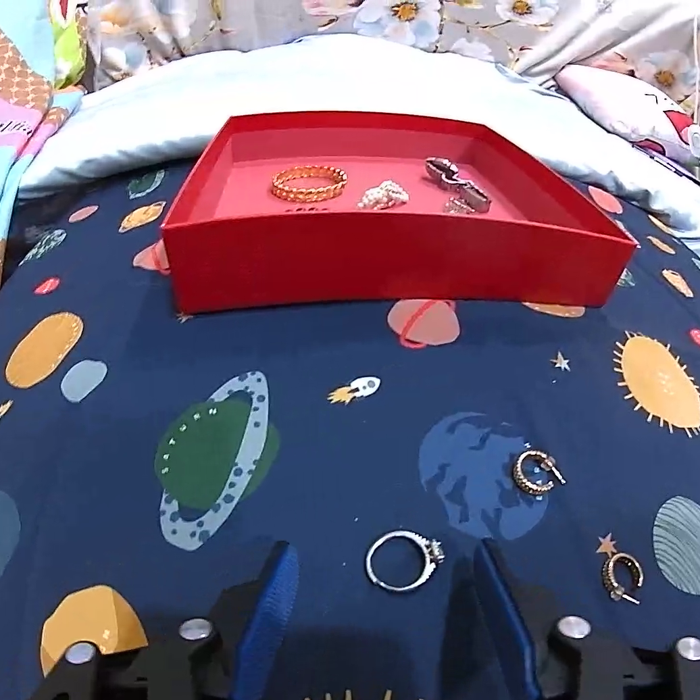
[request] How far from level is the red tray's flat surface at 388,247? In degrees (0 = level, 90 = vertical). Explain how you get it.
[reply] Normal (right, down, forward): x=0.13, y=0.72, z=-0.68
Up: x=0.05, y=-0.71, z=-0.70
Result: 88 deg
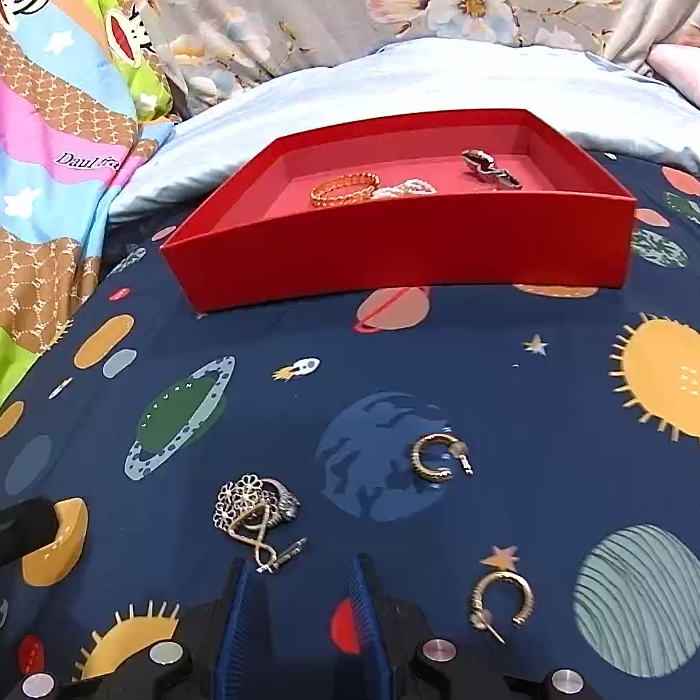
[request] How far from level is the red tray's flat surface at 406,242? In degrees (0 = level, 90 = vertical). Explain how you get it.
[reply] Normal (right, down, forward): x=-0.14, y=0.70, z=-0.70
Up: x=-0.22, y=-0.74, z=-0.64
Result: 88 deg
